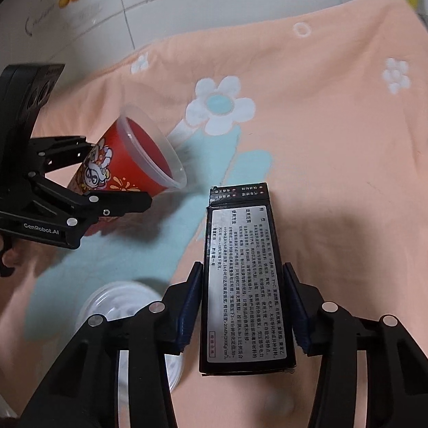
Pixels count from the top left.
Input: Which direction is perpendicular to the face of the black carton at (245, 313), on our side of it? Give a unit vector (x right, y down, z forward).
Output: x=-0.16, y=-0.70, z=-0.69
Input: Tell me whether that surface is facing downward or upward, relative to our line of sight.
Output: up
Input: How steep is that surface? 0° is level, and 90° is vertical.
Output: 9°
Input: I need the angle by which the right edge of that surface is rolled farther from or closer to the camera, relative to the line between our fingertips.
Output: closer by 4°
